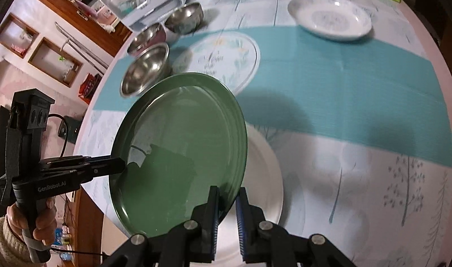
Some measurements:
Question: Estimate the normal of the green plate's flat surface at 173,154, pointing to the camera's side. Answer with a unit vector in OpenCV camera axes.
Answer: (-0.44, -0.26, -0.86)

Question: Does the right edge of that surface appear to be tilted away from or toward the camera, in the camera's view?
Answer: Toward.

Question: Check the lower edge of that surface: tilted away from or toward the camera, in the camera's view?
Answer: Toward.

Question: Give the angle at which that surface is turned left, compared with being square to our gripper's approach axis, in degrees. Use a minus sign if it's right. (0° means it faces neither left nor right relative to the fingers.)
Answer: 29

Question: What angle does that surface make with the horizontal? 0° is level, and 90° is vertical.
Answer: 6 deg.

